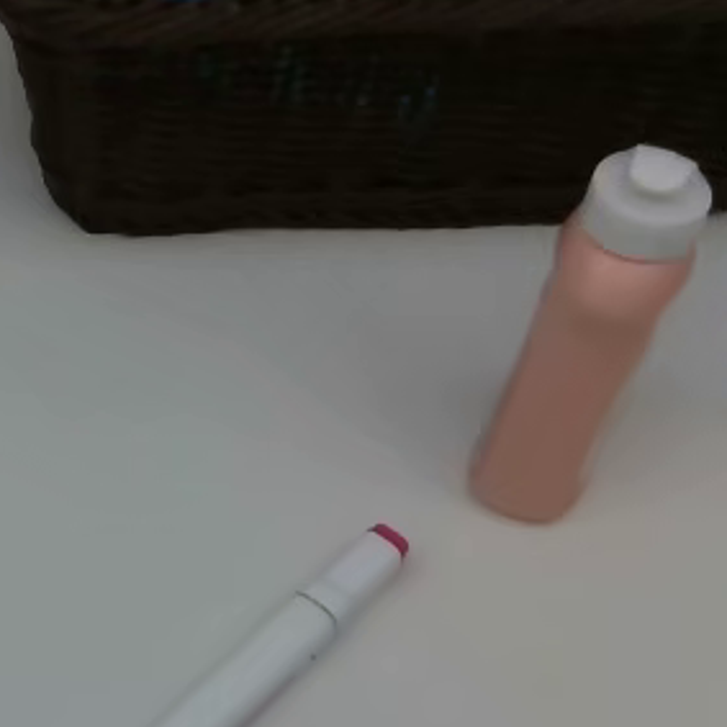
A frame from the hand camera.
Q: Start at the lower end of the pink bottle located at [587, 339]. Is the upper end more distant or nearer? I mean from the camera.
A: nearer
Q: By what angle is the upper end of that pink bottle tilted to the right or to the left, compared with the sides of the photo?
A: to the right by 24°
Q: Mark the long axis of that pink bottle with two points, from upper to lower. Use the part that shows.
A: [670, 151] and [509, 515]
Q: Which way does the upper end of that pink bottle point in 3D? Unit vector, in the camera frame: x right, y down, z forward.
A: x=0.23, y=-0.78, z=-0.59
